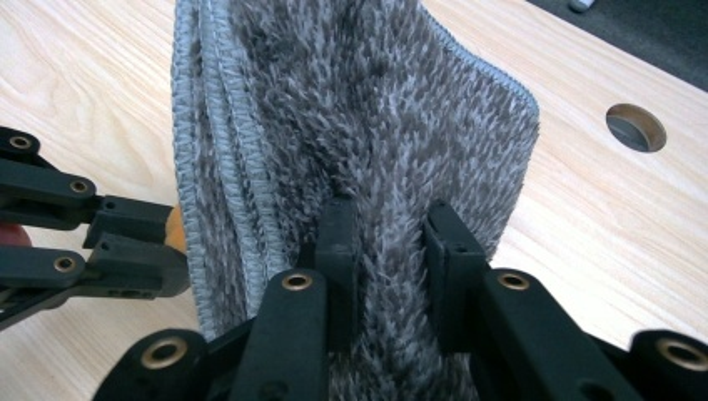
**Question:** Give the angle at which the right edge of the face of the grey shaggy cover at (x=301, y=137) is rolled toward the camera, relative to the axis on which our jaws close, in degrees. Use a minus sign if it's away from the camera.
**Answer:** 0

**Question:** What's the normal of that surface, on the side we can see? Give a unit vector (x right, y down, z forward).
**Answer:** (0.01, 0.03, -1.00)

